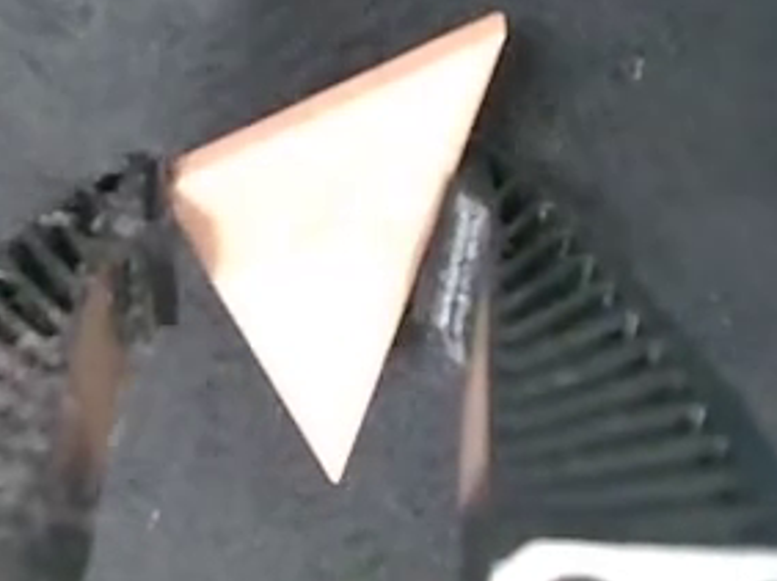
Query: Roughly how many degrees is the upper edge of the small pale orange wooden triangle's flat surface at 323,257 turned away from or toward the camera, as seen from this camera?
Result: 28° toward
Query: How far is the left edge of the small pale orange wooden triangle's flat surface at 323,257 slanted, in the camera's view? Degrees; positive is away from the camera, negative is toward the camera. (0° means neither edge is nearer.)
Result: 4
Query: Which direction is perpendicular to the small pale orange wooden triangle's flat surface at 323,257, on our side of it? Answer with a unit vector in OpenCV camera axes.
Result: x=-0.02, y=0.50, z=-0.87
